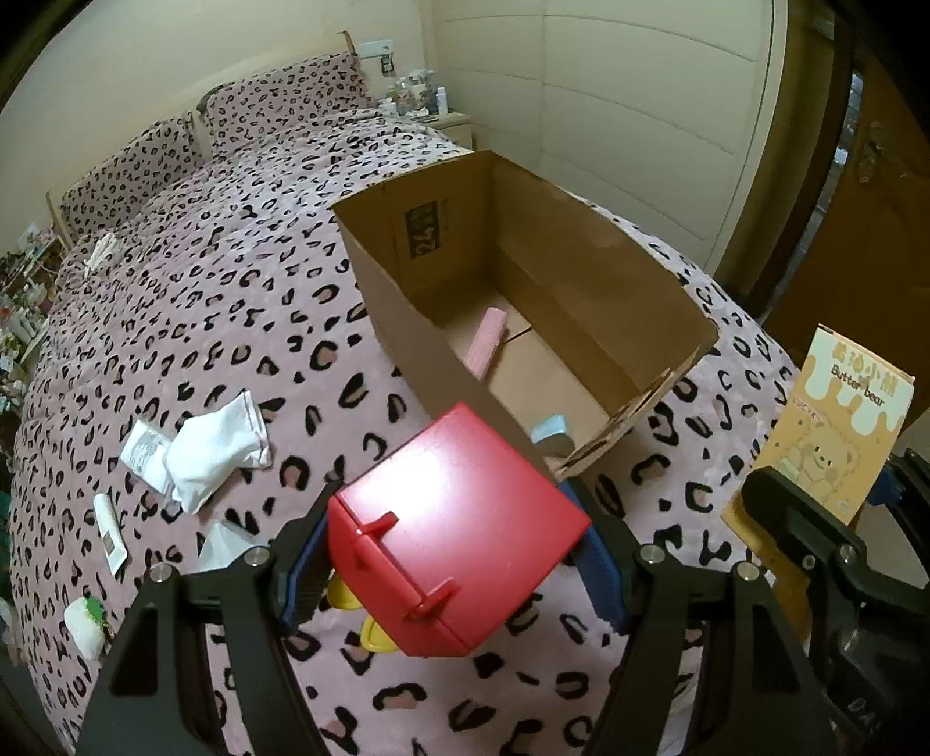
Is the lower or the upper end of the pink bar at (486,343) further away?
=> upper
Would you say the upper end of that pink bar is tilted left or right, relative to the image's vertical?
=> right
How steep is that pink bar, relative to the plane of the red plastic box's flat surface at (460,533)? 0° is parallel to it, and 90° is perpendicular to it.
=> 8°
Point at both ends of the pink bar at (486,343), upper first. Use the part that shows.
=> (501,308) and (472,377)
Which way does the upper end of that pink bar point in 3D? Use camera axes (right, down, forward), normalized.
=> x=0.36, y=-0.83, z=0.42
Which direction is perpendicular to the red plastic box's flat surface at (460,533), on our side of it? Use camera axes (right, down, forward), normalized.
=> x=0.03, y=-0.57, z=-0.82
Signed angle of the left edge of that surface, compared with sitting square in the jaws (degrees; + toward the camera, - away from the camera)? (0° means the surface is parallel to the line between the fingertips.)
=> 0
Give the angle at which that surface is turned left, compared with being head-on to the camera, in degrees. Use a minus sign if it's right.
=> -1
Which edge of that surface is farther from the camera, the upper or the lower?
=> upper
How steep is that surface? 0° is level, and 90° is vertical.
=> 3°
